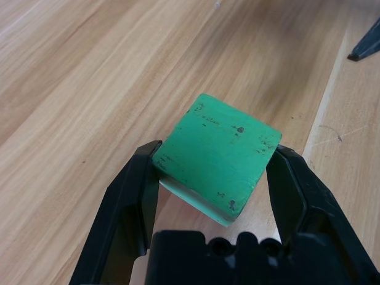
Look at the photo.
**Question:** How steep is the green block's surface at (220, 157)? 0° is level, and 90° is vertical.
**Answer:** 4 degrees.

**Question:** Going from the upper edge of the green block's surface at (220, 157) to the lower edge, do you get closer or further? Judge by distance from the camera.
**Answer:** Closer.

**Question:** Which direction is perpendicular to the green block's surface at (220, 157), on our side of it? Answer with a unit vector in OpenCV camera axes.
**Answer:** (-0.01, -0.44, -0.90)

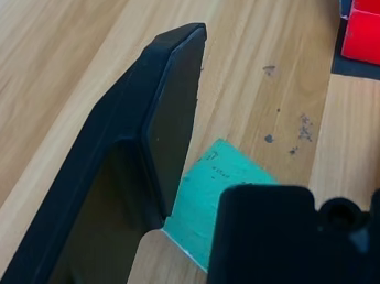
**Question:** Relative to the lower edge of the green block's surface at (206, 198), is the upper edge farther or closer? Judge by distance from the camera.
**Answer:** Farther.

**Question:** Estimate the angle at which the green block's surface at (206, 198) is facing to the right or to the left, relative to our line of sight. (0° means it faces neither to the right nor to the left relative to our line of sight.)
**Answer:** 12 degrees left.

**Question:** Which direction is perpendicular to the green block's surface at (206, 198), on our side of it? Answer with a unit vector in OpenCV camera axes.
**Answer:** (-0.23, -0.40, -0.89)

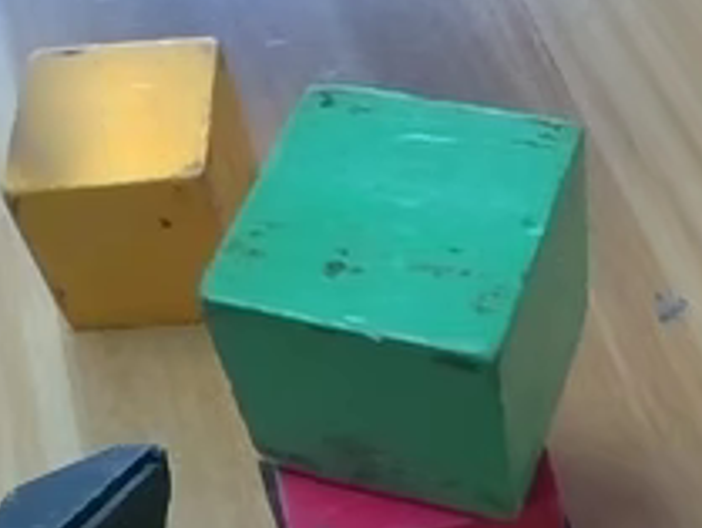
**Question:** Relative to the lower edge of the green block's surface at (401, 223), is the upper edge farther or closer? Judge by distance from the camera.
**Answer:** Farther.

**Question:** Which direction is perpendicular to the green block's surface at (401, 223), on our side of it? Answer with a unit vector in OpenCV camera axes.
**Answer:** (-0.14, -0.65, -0.75)

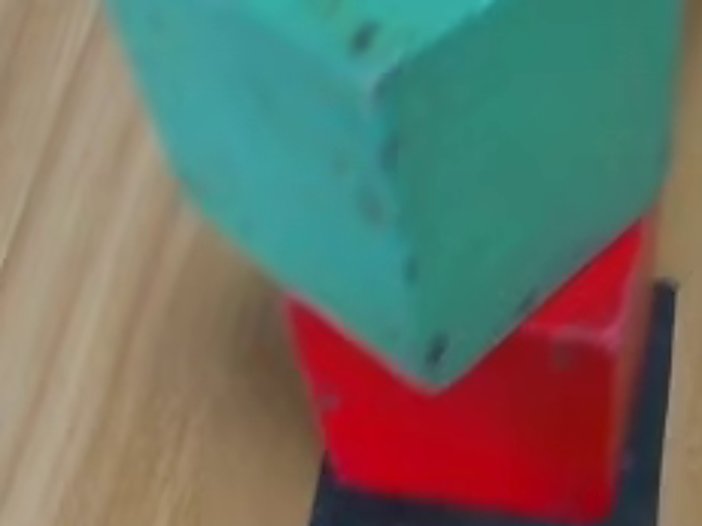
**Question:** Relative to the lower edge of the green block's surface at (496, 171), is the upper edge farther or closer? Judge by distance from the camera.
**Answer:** Closer.

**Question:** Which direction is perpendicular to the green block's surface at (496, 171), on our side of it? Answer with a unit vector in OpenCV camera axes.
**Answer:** (0.64, 0.46, -0.61)

